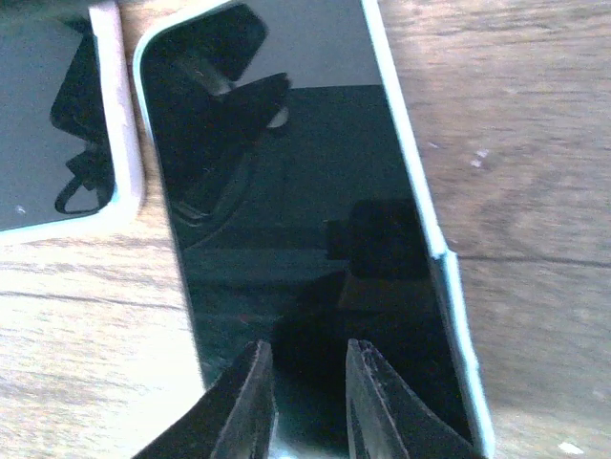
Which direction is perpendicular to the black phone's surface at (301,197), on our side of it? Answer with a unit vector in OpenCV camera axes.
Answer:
[-0.24, 0.05, -0.97]
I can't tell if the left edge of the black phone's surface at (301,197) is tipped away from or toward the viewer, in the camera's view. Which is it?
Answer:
away
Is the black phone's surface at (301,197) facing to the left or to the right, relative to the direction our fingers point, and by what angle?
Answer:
14 degrees left
